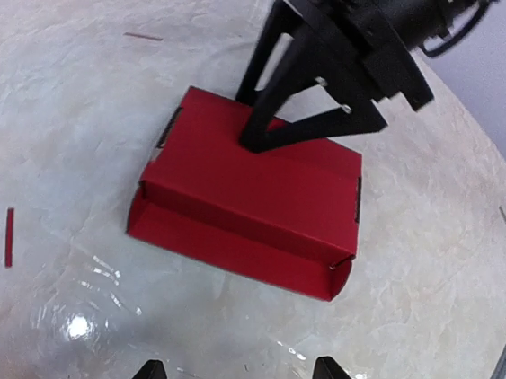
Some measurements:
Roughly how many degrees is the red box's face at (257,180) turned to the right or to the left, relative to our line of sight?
21° right
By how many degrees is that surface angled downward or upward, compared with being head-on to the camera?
31° up
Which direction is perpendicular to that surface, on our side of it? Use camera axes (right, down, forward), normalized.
[0.30, -0.47, -0.83]
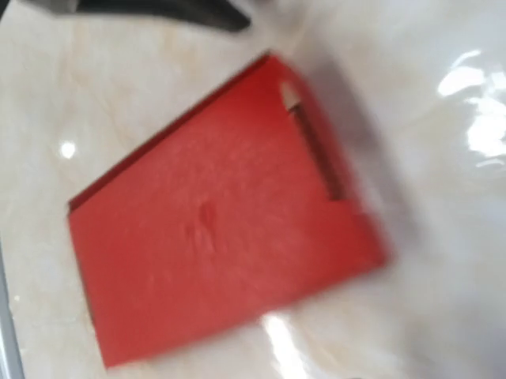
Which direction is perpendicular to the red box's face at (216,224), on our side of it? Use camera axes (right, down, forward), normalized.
[-0.46, -0.09, -0.88]
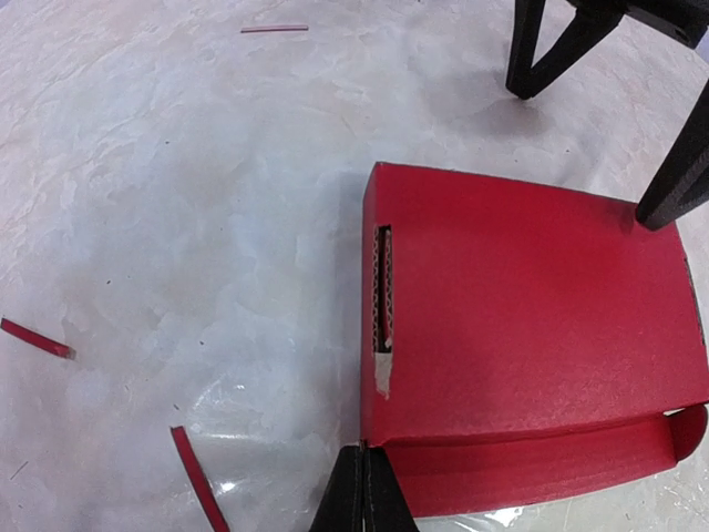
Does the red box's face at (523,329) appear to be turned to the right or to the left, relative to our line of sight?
Right
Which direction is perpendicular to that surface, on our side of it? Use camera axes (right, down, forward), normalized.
[0.08, -0.41, -0.91]
